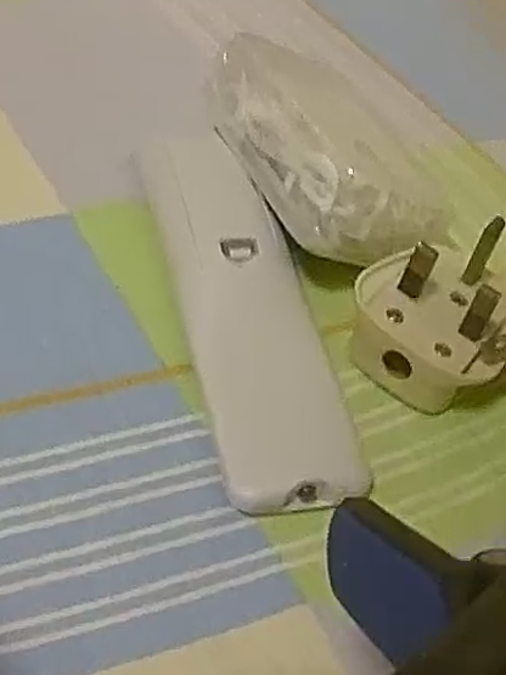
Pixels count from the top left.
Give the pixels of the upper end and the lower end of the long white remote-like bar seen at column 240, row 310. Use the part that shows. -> column 168, row 106 and column 306, row 514
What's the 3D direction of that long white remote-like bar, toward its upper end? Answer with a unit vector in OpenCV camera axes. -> (-0.27, -0.80, 0.53)
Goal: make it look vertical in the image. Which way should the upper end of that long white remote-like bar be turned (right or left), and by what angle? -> turn it right by 19°
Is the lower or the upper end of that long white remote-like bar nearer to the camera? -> the lower end
